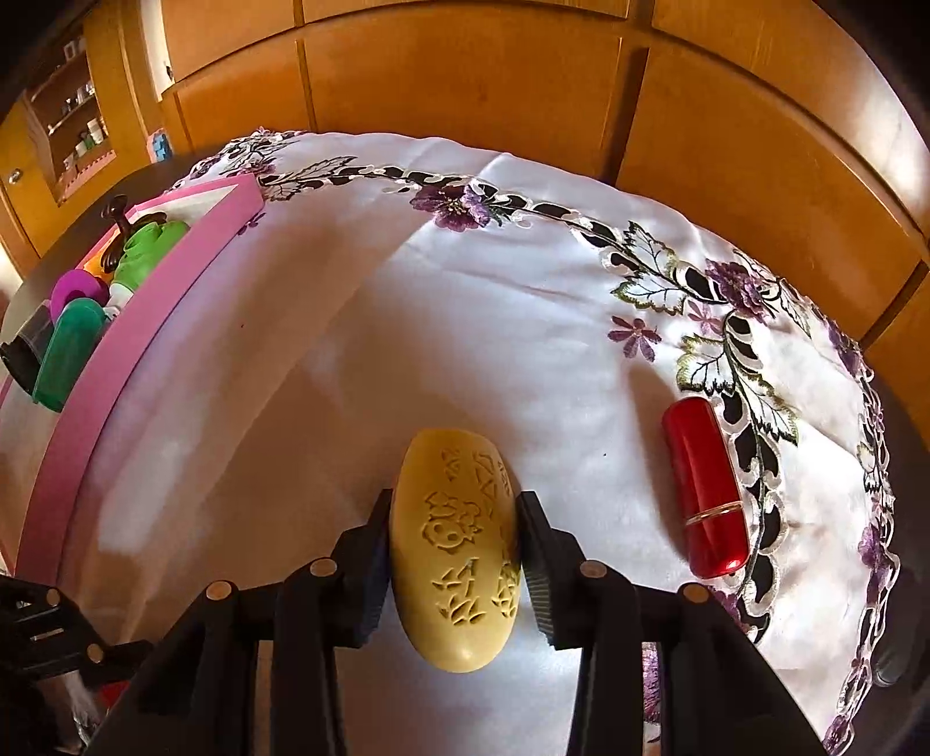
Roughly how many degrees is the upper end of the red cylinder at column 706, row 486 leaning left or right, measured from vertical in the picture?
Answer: left by 13°
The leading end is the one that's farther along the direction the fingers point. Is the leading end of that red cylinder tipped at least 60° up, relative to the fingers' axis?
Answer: no
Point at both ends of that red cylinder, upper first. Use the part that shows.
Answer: column 681, row 399 and column 722, row 575
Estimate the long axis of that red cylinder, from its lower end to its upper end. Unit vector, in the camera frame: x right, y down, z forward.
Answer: x=-0.07, y=-0.85, z=0.53
